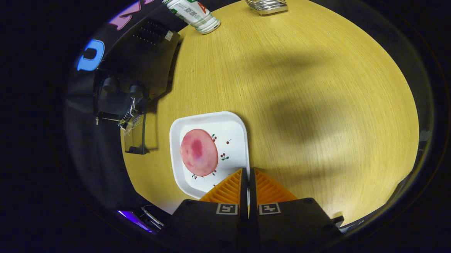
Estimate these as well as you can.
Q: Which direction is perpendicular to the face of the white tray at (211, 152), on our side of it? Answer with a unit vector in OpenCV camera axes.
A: (-0.49, -0.06, -0.87)
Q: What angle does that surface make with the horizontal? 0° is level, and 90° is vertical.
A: 3°.
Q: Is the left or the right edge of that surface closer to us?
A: The right edge.
